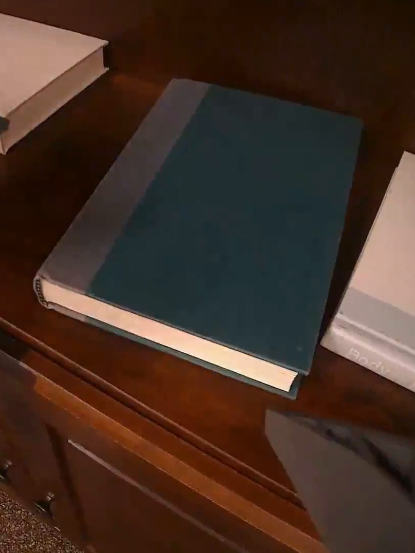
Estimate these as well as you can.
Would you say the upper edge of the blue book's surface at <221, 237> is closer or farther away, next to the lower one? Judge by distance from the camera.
farther away

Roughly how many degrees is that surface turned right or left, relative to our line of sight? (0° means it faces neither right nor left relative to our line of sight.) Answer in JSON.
{"direction": "right", "degrees": 10}

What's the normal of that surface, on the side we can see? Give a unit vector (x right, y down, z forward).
[0.11, -0.62, -0.77]

